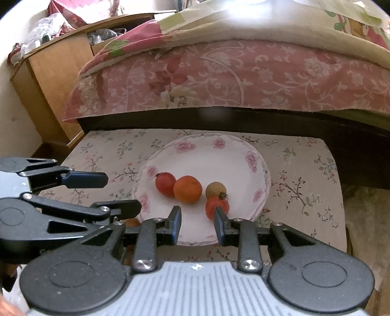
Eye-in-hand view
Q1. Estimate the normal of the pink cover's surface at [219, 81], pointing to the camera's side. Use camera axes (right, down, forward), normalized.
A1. x=-0.39, y=0.38, z=-0.84

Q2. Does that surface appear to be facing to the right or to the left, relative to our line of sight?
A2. Left

